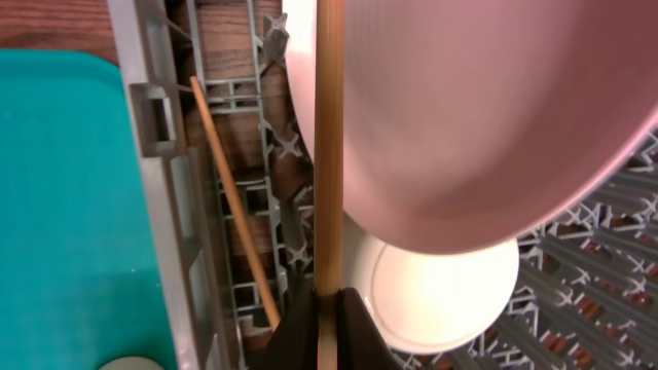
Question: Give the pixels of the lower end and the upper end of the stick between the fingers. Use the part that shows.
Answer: (329, 369) and (329, 0)

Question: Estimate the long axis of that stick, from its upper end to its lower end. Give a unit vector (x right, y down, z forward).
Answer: [0.00, 0.99, 0.15]

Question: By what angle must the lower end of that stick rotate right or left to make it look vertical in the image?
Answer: 0 degrees

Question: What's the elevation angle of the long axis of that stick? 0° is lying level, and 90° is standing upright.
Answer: 4 degrees

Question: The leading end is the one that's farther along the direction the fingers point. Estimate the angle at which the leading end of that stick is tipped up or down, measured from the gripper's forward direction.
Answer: 74 degrees up

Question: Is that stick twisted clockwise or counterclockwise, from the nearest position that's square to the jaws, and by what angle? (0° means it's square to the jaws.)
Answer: 0 degrees

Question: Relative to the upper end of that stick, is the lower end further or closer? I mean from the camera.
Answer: further

